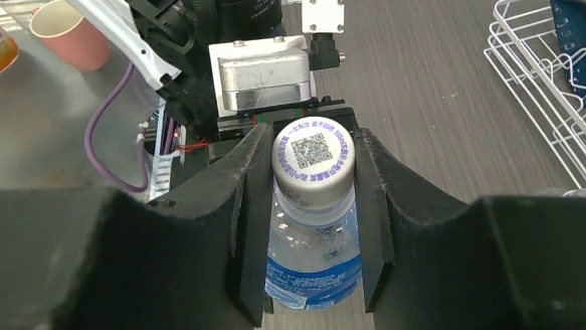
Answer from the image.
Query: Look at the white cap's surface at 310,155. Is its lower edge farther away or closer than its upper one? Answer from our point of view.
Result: Closer
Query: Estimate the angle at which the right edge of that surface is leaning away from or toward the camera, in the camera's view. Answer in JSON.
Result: {"direction": "toward", "degrees": 4}
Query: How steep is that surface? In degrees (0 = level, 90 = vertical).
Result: 2 deg
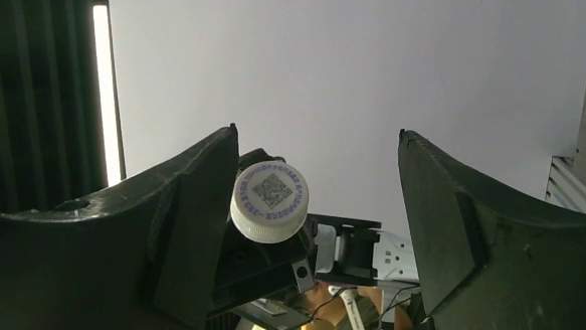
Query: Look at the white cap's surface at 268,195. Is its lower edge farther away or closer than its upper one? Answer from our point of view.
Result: Closer
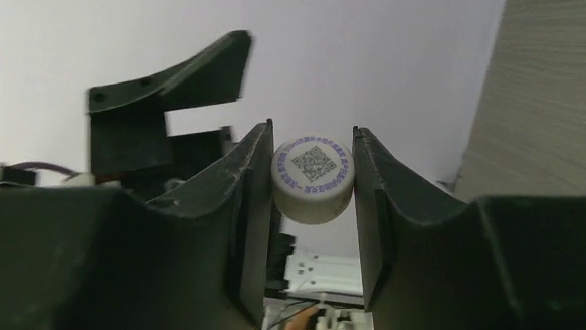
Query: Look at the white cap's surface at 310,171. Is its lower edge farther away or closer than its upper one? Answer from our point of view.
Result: Closer
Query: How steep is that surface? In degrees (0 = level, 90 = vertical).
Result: 80 deg
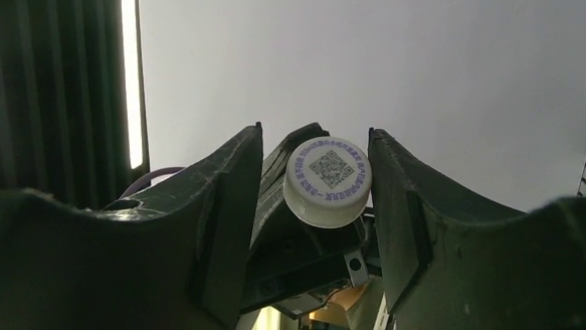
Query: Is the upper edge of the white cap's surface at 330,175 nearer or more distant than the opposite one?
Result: More distant
